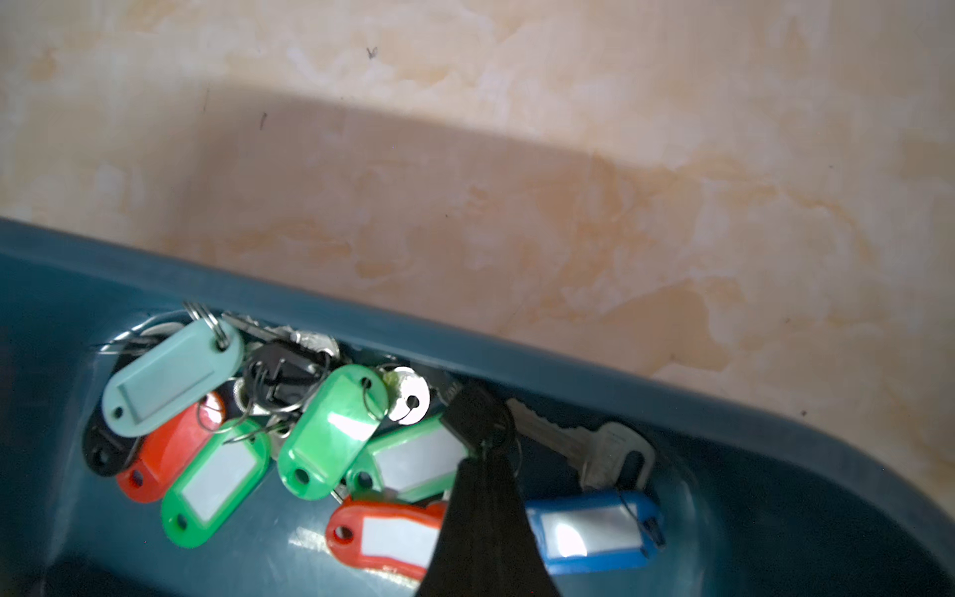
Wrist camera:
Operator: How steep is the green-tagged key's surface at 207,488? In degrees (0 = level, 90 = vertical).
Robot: 4°
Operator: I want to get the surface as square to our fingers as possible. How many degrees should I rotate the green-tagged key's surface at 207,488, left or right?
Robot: turn it 5° right
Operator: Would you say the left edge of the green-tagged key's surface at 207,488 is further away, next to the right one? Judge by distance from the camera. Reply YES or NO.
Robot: YES
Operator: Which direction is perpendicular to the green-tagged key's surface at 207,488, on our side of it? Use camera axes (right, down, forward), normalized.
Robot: x=-0.09, y=0.01, z=-1.00
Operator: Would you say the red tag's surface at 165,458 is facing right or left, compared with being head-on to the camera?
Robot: left
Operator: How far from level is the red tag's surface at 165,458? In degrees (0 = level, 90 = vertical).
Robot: 6°
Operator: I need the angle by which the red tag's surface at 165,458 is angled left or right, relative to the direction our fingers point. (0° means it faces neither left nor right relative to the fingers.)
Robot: 6° left
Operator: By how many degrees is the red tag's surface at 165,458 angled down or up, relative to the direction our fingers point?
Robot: 24° up
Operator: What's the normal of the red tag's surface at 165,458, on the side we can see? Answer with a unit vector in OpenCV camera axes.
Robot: x=-0.11, y=0.06, z=-0.99
